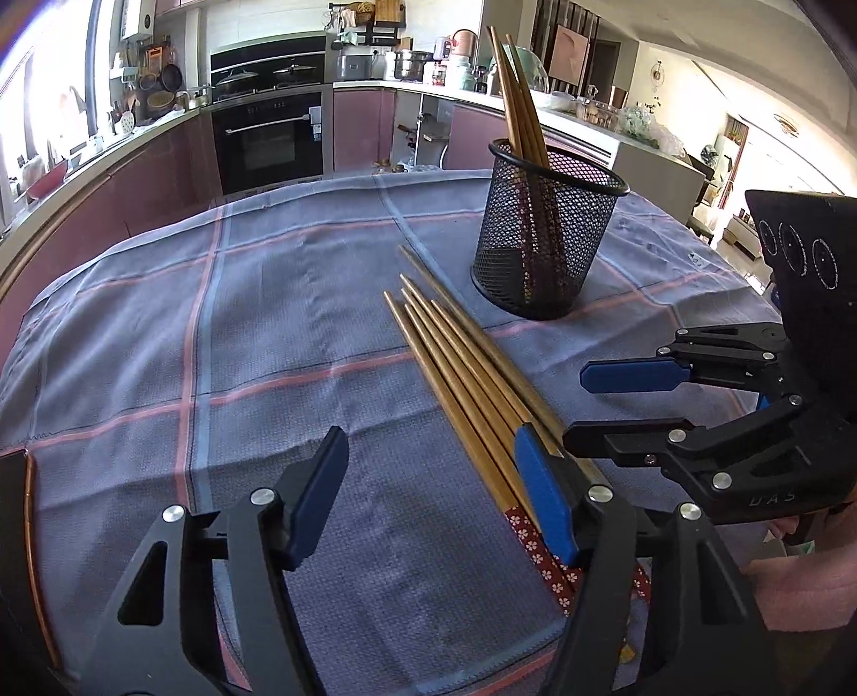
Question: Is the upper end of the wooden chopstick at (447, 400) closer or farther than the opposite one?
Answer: farther

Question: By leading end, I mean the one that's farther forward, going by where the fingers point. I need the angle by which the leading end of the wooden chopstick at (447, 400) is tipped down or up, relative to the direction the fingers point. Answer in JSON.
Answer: {"direction": "up", "degrees": 33}

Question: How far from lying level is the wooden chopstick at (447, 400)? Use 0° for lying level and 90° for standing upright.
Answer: 2°

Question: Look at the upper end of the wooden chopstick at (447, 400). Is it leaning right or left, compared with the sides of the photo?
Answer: left

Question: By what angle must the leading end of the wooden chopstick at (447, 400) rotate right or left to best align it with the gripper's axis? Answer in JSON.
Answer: {"turn": "right", "degrees": 28}

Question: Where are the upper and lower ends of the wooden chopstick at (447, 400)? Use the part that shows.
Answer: (386, 290) and (509, 509)

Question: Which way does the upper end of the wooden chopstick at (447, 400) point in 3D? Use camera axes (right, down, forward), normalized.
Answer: [-0.40, -0.69, 0.60]

